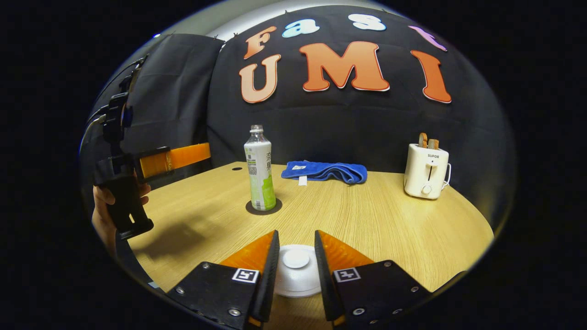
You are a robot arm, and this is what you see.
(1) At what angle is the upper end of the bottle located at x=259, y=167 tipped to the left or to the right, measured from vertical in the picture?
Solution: Left by 5°.
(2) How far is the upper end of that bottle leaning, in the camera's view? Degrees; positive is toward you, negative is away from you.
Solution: 16
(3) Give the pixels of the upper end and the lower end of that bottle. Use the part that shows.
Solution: x=256, y=124 and x=264, y=210
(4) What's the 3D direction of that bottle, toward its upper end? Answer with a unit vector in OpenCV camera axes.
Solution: (-0.02, -0.97, -0.23)
